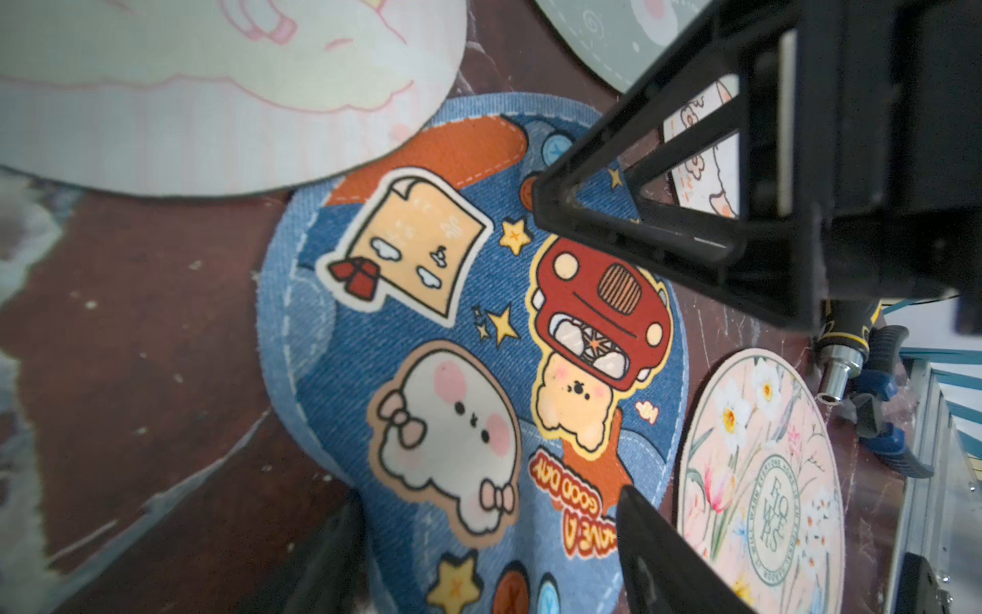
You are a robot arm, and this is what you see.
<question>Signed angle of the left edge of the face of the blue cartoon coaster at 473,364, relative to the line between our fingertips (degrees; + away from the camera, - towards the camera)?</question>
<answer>-28</answer>
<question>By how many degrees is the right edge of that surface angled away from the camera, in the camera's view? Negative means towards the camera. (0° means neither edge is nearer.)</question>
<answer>25</answer>
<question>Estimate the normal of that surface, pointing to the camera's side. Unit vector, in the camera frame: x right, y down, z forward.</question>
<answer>x=0.47, y=-0.18, z=-0.86</answer>
